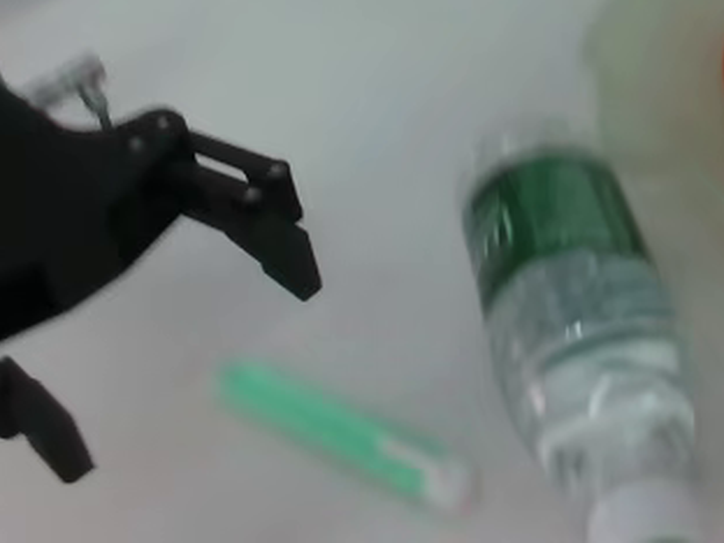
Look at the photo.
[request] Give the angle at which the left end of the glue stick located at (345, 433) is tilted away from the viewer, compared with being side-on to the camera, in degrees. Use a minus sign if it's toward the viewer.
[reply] 40
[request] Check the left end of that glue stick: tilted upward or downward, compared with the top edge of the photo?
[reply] Upward.
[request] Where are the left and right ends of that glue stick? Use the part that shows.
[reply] (221, 372) and (470, 495)
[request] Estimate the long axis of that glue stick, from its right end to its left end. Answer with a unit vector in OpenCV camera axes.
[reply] [-0.70, -0.27, 0.66]
